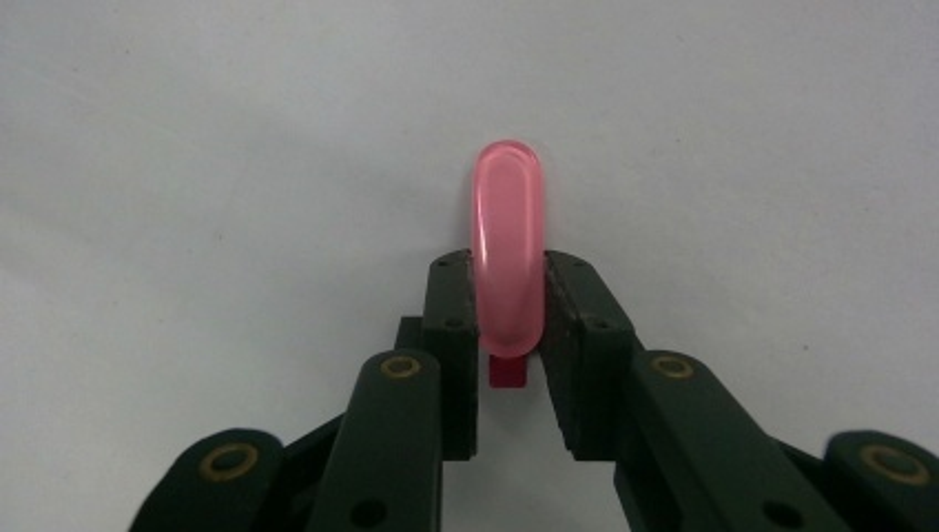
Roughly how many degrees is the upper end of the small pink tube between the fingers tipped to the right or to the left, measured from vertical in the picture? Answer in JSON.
{"direction": "left", "degrees": 2}

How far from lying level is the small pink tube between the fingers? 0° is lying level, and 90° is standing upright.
1°

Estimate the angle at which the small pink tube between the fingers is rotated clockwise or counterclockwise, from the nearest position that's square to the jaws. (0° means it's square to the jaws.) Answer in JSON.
{"direction": "CCW", "degrees": 3}

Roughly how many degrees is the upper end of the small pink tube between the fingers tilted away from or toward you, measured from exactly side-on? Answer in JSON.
{"direction": "toward", "degrees": 6}

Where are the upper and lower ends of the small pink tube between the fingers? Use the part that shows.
(504, 141) and (511, 360)

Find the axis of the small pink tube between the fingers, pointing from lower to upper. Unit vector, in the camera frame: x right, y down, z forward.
(-0.04, -0.99, -0.13)

